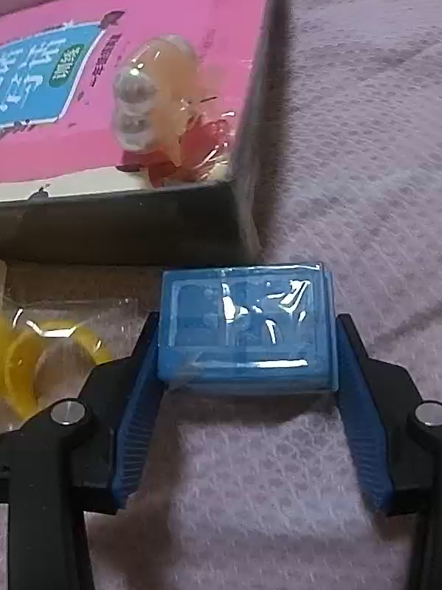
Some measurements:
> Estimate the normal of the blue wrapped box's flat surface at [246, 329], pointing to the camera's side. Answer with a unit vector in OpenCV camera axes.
x=-0.16, y=-0.38, z=-0.91
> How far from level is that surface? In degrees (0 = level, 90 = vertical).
5 degrees
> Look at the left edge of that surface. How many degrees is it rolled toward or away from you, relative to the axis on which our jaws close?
6 degrees away
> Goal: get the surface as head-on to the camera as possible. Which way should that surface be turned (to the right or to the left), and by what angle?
turn it 7 degrees right
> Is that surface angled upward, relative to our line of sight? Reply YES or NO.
YES
